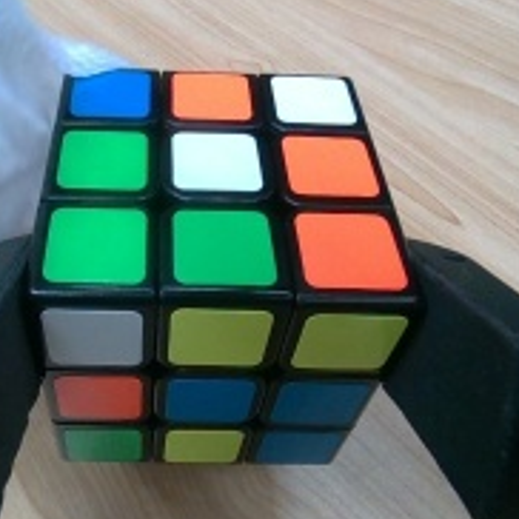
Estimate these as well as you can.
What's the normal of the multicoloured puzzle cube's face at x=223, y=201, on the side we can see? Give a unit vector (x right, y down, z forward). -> [0.18, -0.58, -0.79]
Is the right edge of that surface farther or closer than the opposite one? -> Farther.
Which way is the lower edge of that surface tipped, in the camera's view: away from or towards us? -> Towards us.
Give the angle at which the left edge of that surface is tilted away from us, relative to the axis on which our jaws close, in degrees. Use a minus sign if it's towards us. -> -2
